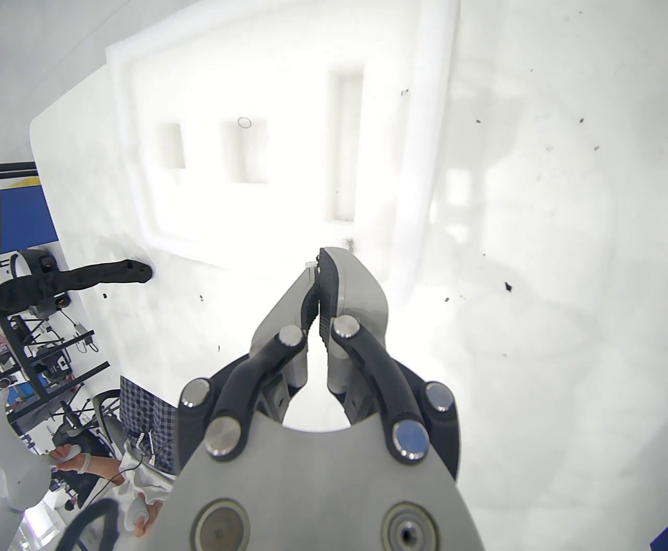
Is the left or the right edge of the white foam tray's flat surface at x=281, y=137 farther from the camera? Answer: left
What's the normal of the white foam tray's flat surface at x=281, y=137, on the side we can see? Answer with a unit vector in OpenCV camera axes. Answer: x=-0.38, y=0.37, z=-0.85
